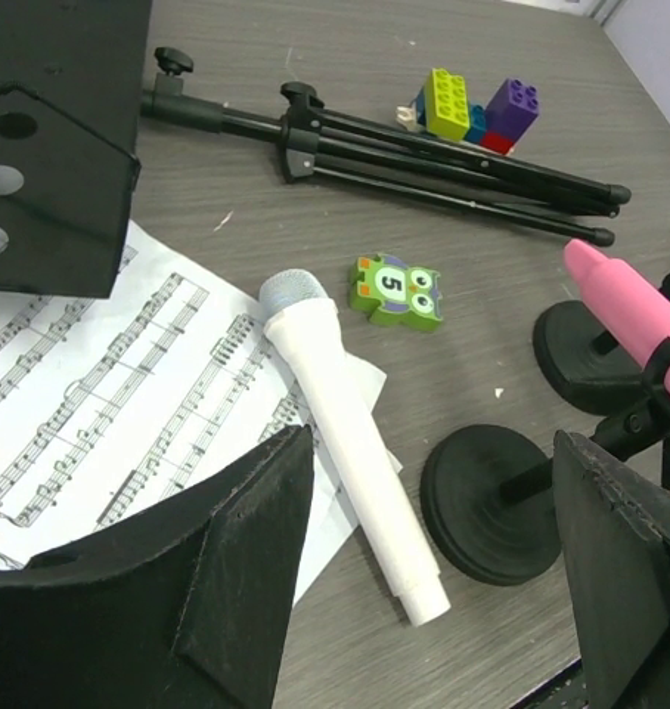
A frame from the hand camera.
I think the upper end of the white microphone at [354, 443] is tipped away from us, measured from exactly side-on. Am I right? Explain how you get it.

Ends: upper [276, 274]; lower [435, 617]
Axis, lower to upper (right, down, forward): (-0.40, -0.87, 0.27)
Result: yes

